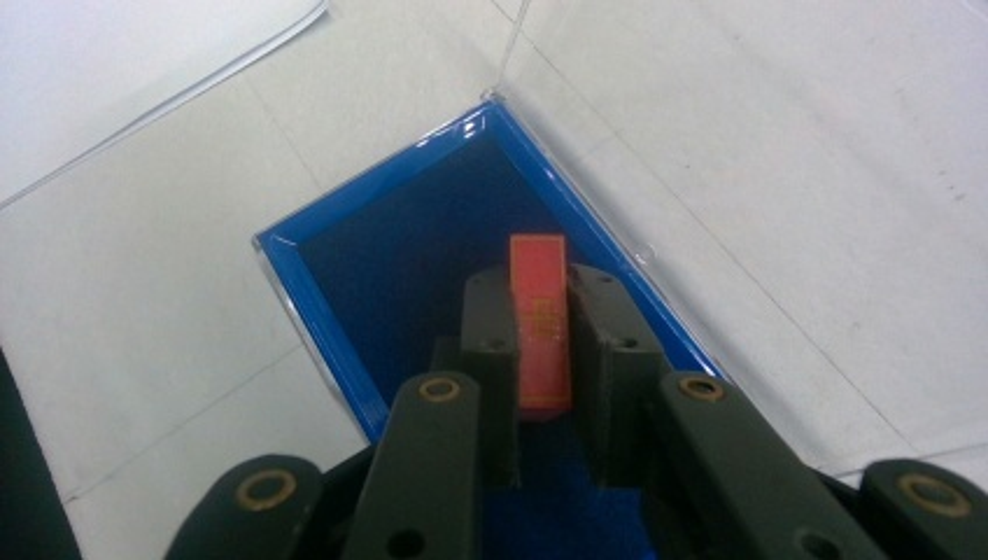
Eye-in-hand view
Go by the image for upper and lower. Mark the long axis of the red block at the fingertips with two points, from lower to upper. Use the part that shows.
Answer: <547, 418> and <537, 233>
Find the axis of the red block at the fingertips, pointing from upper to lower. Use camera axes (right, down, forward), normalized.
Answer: [0.02, 0.93, -0.38]
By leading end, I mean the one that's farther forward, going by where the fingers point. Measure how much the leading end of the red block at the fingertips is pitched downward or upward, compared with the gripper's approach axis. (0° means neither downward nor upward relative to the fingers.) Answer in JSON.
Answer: {"direction": "up", "degrees": 50}
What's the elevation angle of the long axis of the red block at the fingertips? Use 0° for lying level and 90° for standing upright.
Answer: 5 deg.
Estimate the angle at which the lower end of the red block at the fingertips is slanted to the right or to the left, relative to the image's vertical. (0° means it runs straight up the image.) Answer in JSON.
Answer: {"direction": "right", "degrees": 3}
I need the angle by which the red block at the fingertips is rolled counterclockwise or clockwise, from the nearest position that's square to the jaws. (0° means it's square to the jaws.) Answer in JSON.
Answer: {"direction": "CCW", "degrees": 1}
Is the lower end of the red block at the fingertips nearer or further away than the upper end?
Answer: Nearer.
